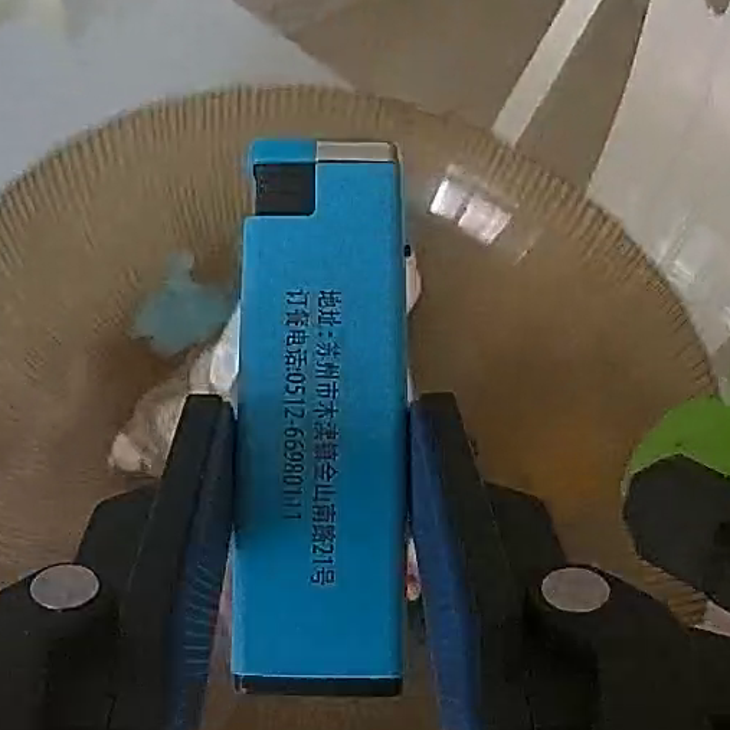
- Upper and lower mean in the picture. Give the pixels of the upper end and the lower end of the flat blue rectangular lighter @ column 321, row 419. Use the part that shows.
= column 325, row 140 and column 317, row 696
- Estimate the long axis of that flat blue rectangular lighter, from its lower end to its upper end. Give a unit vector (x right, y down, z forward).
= (0.00, -0.99, 0.14)
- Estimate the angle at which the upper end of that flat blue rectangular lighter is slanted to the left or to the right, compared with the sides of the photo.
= right by 1°
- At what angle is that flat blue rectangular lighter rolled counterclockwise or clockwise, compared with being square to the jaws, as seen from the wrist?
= CW by 1°
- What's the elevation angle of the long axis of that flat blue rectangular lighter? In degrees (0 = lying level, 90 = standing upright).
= 25°
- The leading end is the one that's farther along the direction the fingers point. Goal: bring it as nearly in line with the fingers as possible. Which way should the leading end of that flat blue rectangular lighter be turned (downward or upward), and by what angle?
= turn it down by 56°
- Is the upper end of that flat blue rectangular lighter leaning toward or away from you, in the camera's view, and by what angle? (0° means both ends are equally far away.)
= away by 5°
